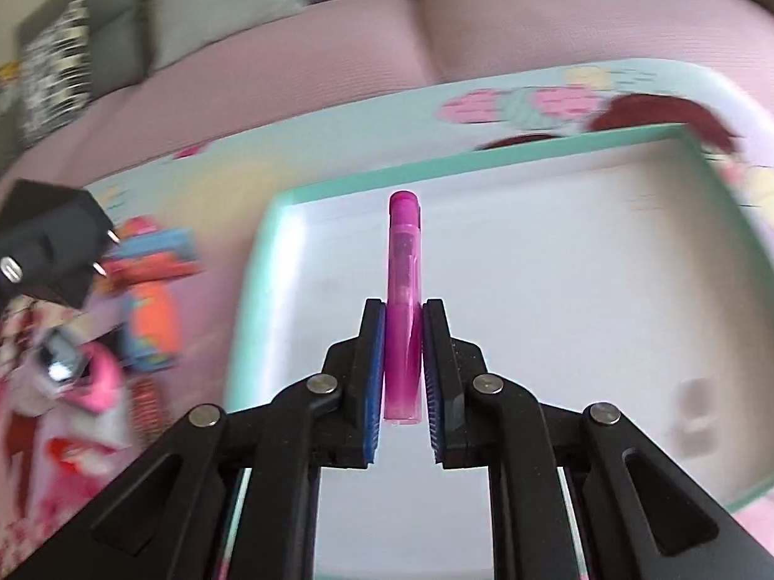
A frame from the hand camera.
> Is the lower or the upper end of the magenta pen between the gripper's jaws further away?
Upper.
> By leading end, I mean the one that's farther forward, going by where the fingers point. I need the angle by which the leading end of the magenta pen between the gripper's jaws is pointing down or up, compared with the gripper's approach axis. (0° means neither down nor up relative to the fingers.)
Up by 39 deg.
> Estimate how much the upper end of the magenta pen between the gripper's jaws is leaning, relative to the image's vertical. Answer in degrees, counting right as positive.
1
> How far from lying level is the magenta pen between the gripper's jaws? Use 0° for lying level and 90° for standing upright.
6 deg.
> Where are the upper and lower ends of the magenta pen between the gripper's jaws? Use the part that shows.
x=405, y=190 and x=401, y=424
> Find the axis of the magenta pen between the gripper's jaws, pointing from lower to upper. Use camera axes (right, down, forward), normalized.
(0.04, -0.91, 0.42)
